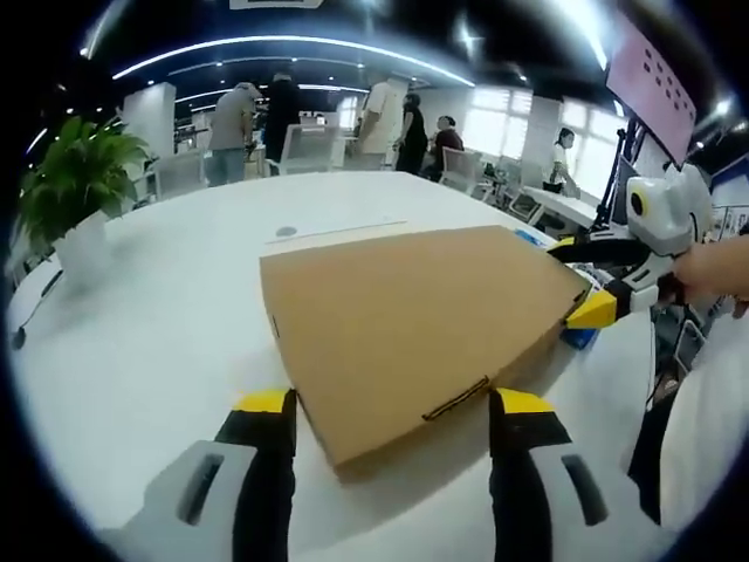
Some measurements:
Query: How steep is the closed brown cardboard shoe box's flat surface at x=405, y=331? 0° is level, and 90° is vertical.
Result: 3°
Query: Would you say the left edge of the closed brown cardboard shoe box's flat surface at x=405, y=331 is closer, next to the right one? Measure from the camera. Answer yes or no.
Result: yes
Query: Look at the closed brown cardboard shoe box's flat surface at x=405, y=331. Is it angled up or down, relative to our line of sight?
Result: up
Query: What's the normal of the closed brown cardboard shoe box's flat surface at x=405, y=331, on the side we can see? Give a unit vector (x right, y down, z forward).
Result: x=0.10, y=-0.79, z=-0.60
